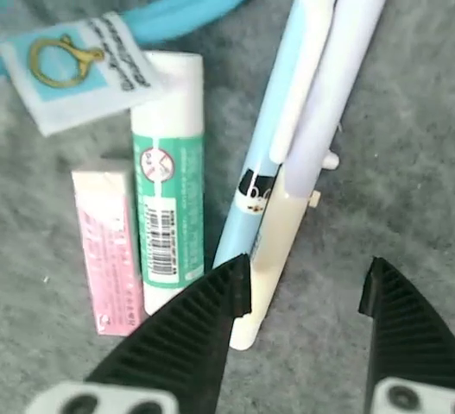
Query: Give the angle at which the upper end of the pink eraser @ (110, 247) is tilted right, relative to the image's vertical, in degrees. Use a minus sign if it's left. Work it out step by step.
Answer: Ends: upper (98, 159); lower (121, 336)
Result: -8
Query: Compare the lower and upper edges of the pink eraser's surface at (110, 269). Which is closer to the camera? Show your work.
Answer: Normal (right, down, forward): x=-0.07, y=0.37, z=-0.92
Result: upper
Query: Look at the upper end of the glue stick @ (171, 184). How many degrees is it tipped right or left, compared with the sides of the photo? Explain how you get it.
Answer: Ends: upper (173, 50); lower (169, 313)
Result: right by 1 degree
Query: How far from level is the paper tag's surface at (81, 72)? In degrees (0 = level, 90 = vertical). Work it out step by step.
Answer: Normal (right, down, forward): x=0.42, y=-0.19, z=-0.89
Up: x=-0.15, y=0.35, z=-0.92
Result: 47 degrees
